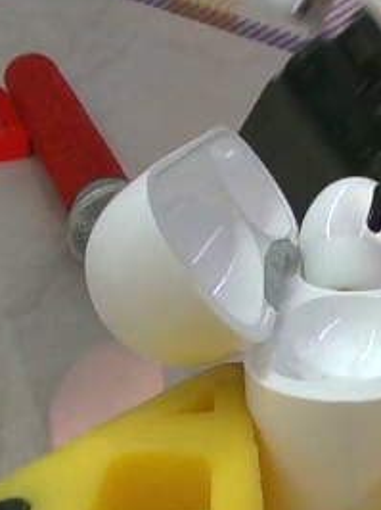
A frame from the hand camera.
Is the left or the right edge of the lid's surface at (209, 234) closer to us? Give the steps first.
Normal (right, down, forward): (0.76, -0.51, -0.41)
Result: The left edge.

